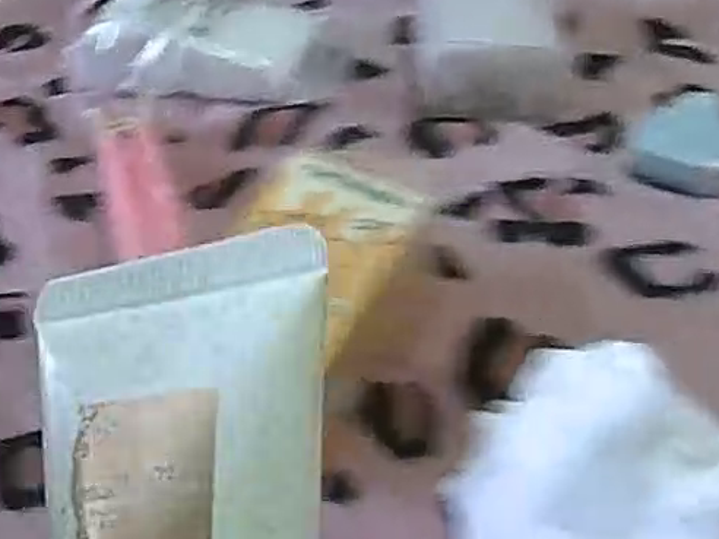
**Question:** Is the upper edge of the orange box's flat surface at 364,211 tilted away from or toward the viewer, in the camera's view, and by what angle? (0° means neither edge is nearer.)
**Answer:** 41 deg away

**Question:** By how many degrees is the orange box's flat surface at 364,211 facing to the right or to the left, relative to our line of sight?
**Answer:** 2 deg left

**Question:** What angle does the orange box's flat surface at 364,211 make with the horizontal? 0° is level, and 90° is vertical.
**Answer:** 5 deg

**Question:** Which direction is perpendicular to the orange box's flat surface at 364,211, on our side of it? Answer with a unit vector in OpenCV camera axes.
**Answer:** x=-0.02, y=-0.60, z=-0.80

